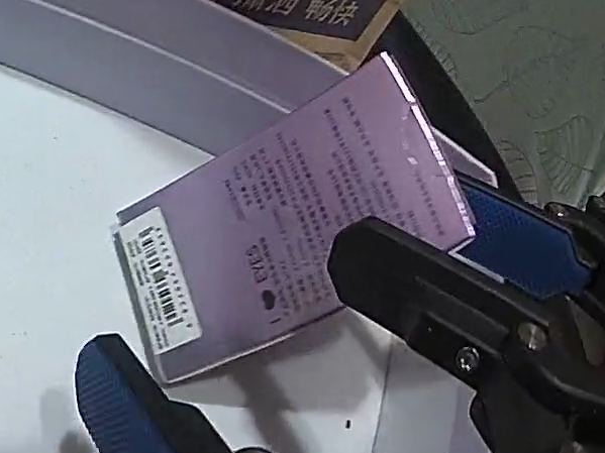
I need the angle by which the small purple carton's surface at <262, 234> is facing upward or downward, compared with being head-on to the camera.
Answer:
5° upward
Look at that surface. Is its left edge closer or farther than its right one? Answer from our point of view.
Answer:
Farther
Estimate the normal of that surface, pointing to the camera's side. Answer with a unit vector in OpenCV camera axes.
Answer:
(-0.39, -0.08, -0.92)
